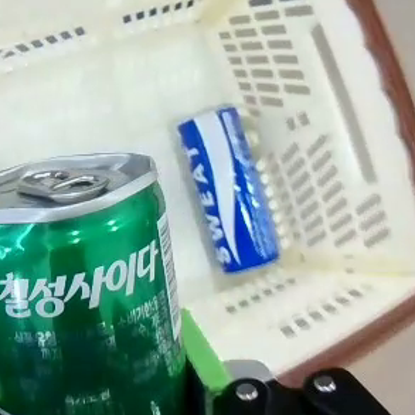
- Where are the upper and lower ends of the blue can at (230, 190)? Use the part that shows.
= (207, 112) and (250, 269)
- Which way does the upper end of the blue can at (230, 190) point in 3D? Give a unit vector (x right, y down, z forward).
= x=-0.27, y=-0.96, z=-0.08
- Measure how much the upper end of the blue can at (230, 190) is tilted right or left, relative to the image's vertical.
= Left by 15°.
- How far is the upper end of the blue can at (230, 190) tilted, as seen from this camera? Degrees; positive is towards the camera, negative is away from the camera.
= 4
